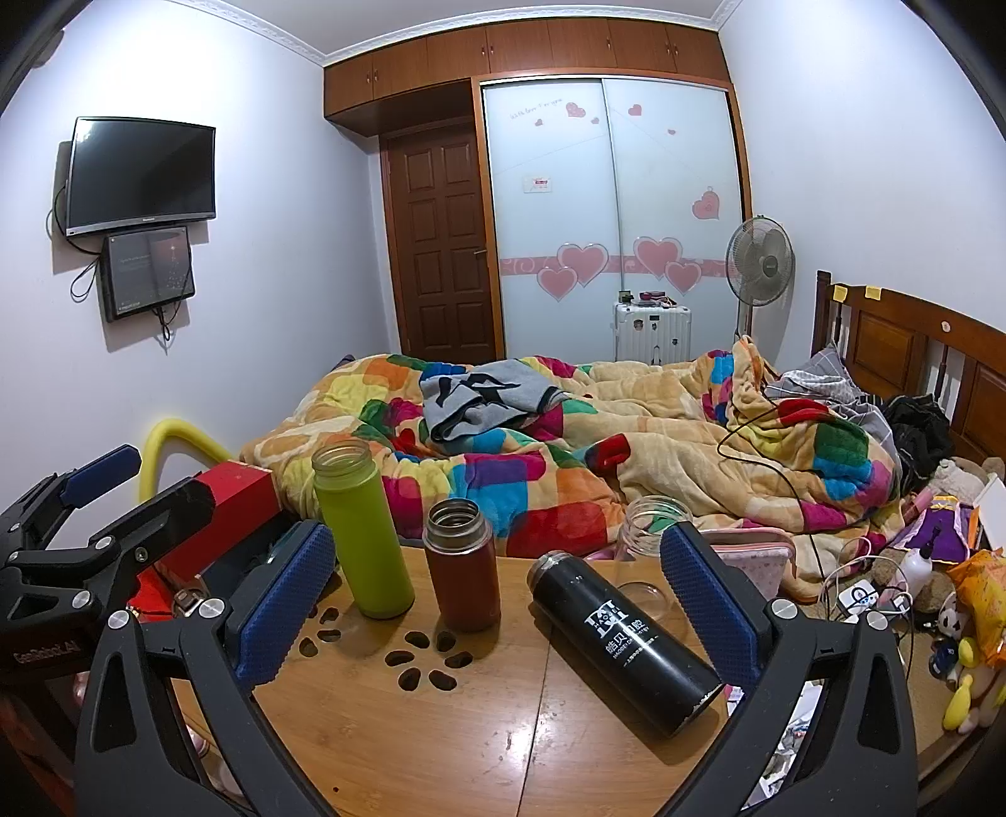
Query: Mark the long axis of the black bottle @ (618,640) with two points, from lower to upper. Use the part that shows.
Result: (698,716) and (540,558)
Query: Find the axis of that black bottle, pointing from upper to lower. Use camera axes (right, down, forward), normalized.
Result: [0.46, 0.30, -0.83]
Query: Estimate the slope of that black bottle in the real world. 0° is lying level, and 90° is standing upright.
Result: 1 degree
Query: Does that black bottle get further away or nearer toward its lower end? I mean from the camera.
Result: nearer
